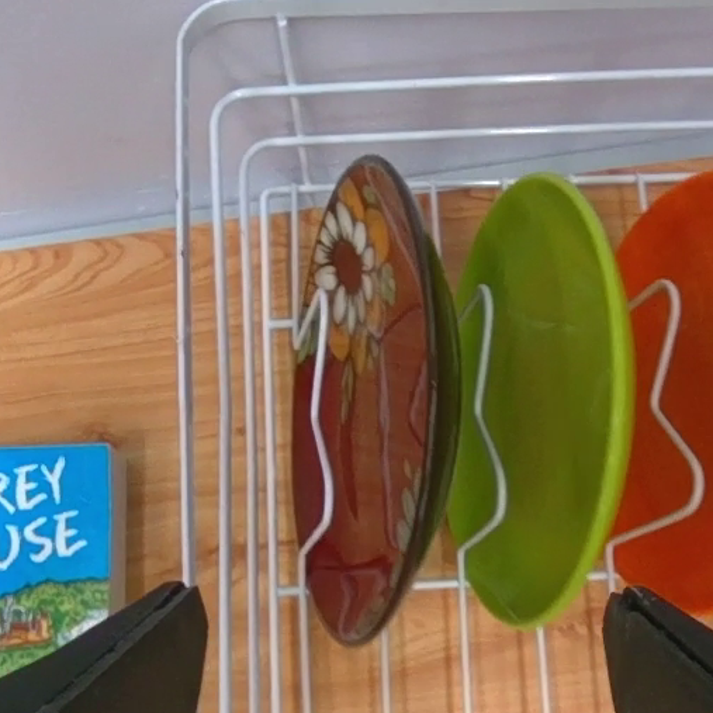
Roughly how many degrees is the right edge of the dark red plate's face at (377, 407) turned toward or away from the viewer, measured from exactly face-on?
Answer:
69° toward
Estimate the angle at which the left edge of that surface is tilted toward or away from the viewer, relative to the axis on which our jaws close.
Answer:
66° away
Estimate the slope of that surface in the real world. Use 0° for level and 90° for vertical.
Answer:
71°
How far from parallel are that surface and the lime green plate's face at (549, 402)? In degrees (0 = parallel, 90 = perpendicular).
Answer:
7°
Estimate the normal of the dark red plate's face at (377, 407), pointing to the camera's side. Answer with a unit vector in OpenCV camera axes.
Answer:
x=-0.94, y=-0.07, z=-0.34
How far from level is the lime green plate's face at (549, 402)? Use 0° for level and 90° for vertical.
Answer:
78°
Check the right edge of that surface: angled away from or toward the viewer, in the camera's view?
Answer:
toward
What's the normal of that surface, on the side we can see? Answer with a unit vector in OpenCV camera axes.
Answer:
x=-0.97, y=-0.06, z=-0.23
